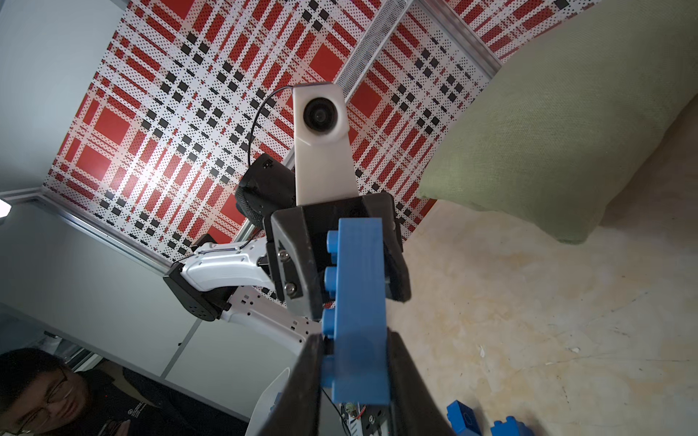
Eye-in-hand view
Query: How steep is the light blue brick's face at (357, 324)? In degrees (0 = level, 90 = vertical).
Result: 63°.
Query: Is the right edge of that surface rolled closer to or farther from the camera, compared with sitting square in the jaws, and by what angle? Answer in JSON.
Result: {"direction": "none", "degrees": 0}
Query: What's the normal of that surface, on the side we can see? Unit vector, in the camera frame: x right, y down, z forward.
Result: x=-0.01, y=-0.45, z=-0.90
